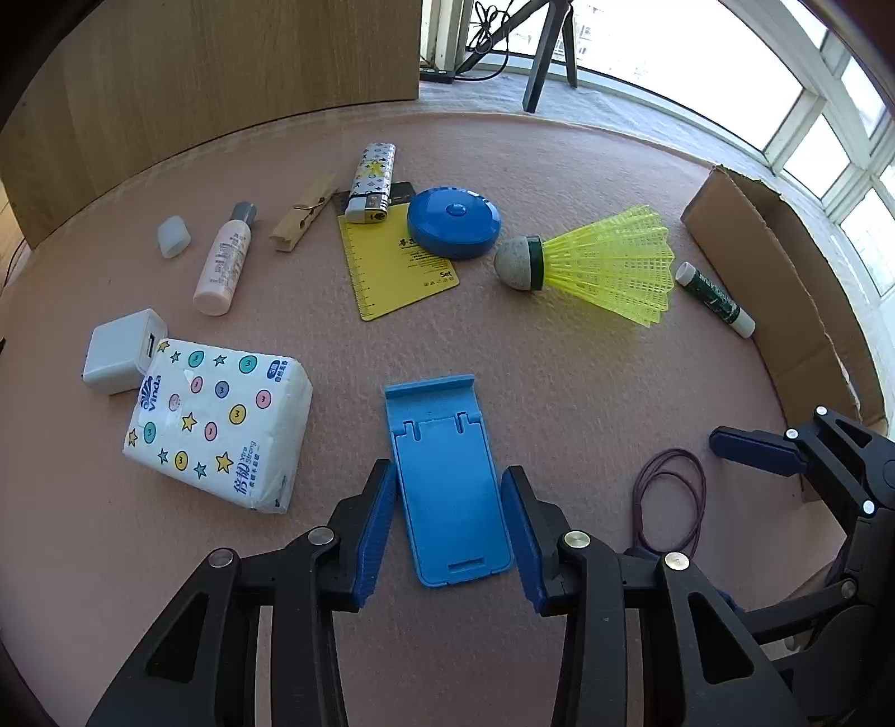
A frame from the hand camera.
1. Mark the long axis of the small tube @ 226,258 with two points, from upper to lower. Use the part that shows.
249,202 and 209,315
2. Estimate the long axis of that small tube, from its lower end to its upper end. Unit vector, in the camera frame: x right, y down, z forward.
[-0.11, -0.90, 0.42]
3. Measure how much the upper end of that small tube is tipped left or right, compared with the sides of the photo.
19 degrees right
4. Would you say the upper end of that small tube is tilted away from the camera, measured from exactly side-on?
Yes
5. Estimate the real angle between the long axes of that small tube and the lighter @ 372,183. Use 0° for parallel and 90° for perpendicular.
4 degrees
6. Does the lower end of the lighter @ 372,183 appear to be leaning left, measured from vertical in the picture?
Yes
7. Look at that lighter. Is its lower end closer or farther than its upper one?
Closer
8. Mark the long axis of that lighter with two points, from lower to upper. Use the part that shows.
363,225 and 382,141
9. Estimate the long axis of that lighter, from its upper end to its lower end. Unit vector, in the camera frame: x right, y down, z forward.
[0.03, 0.91, -0.42]
